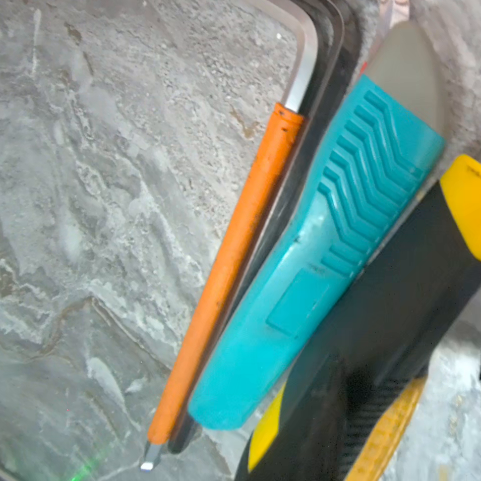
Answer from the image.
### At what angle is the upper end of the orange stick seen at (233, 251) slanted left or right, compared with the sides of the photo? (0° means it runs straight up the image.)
right by 23 deg

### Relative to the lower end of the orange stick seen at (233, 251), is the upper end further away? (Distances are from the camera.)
no

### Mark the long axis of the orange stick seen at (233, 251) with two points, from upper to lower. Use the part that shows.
(292, 109) and (152, 444)

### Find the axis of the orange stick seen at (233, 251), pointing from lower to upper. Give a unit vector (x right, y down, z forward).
x=0.30, y=-0.79, z=-0.53

